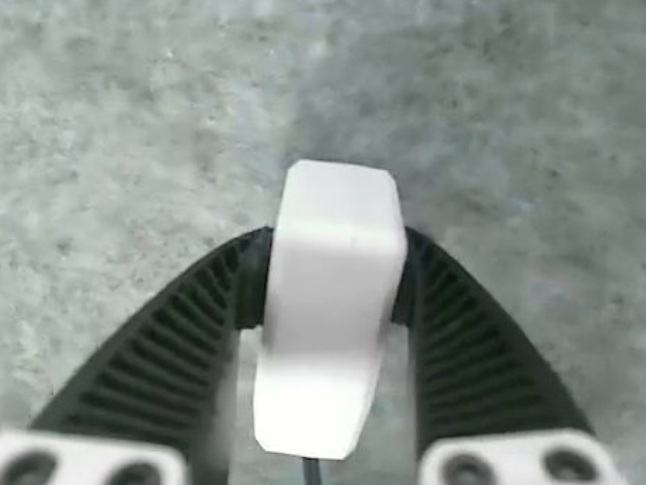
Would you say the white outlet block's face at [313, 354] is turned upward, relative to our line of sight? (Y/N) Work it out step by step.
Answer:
Normal (right, down, forward): [-0.10, 0.53, -0.84]
Result: N
